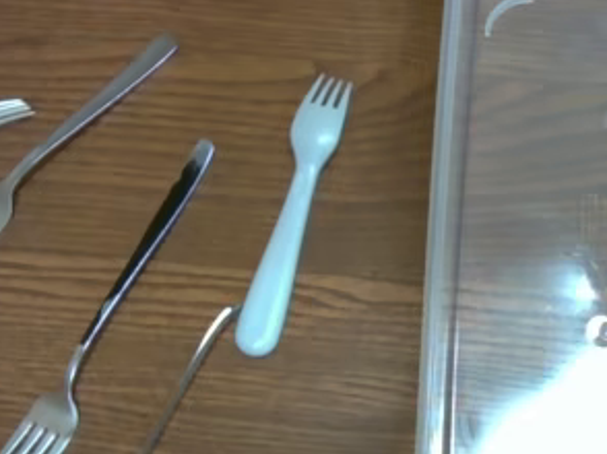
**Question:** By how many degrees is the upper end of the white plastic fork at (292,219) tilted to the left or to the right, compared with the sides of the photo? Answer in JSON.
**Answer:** {"direction": "right", "degrees": 17}

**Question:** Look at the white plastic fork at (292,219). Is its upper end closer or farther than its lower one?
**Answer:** farther

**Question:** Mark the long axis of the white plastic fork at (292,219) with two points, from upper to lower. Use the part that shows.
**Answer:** (334,76) and (251,356)

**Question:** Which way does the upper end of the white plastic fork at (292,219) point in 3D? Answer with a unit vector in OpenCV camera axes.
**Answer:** (0.28, -0.90, 0.32)

